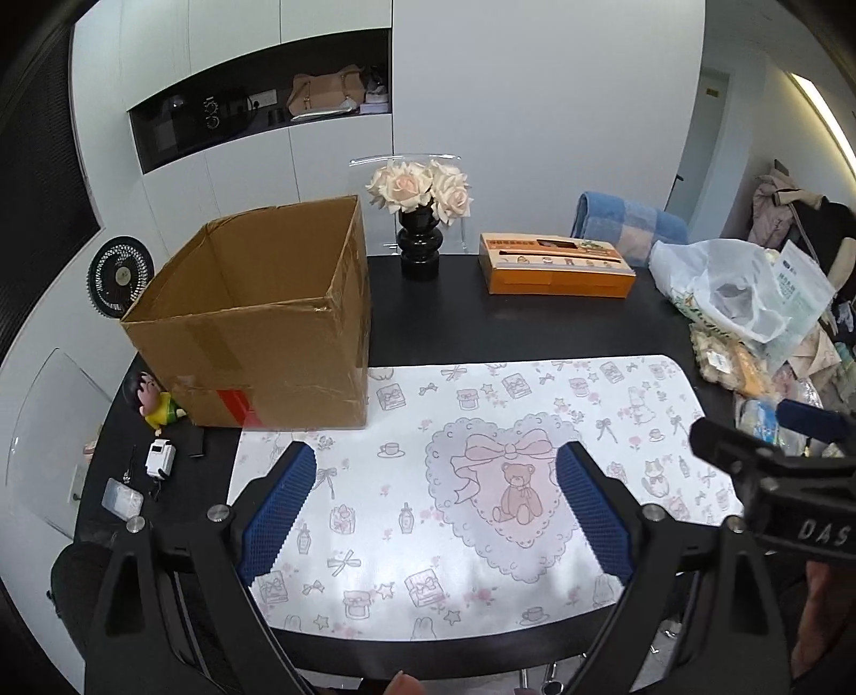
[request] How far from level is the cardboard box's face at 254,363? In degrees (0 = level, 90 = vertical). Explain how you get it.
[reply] Normal (right, down, forward): x=0.09, y=0.73, z=-0.68
Up: x=0.01, y=-0.67, z=-0.74
Result: 89 degrees
